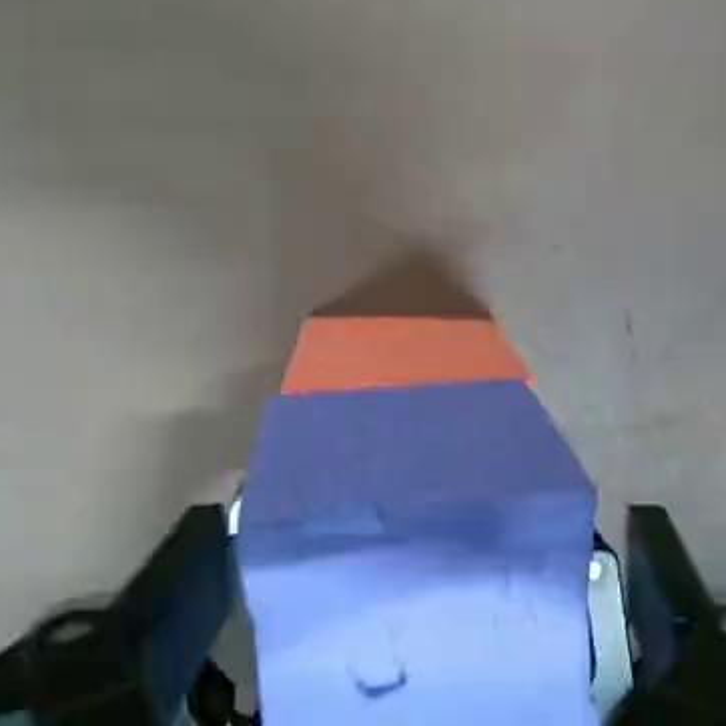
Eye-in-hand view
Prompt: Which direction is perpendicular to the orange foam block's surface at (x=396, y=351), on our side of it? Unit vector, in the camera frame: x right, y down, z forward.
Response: [-0.01, -0.96, -0.28]

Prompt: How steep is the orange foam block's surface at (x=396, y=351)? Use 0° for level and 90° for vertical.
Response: 88 degrees

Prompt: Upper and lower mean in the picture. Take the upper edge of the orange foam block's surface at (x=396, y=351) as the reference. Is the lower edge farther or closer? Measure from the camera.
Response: closer

